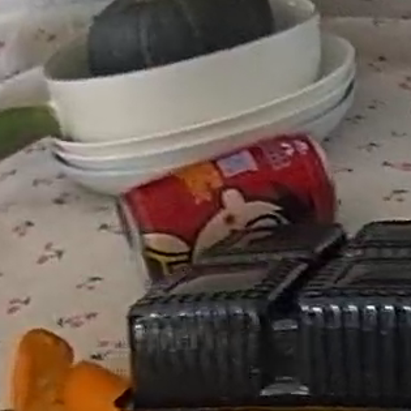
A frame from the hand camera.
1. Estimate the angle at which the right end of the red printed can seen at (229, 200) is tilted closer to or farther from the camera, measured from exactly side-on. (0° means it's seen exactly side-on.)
Farther from the camera by 13 deg
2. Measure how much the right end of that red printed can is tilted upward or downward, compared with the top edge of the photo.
Upward by 19 deg
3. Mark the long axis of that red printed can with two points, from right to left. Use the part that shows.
(330, 169) and (131, 237)
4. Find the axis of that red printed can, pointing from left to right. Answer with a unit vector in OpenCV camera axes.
[0.93, -0.31, 0.19]
